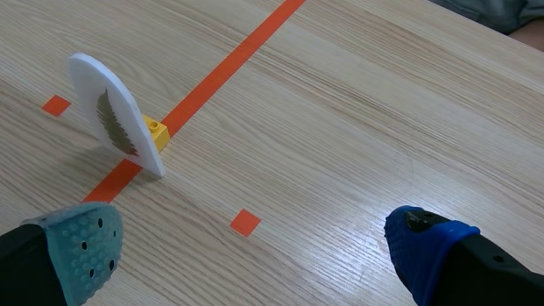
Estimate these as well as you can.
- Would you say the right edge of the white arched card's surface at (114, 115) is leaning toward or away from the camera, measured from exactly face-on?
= toward the camera
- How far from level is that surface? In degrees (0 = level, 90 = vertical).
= 87 degrees
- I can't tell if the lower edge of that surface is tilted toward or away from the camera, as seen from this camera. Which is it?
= away from the camera
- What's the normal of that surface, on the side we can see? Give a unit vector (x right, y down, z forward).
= (-0.43, 0.70, -0.57)
